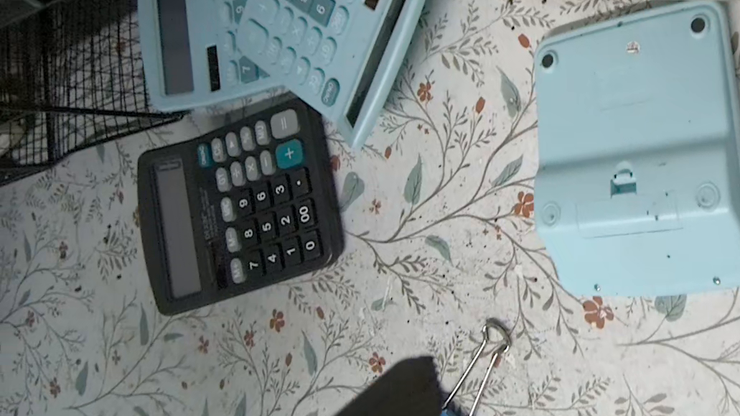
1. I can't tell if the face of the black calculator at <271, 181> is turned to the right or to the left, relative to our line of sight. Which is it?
left
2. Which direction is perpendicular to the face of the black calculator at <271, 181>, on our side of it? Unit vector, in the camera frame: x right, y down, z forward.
x=-0.67, y=0.09, z=-0.74
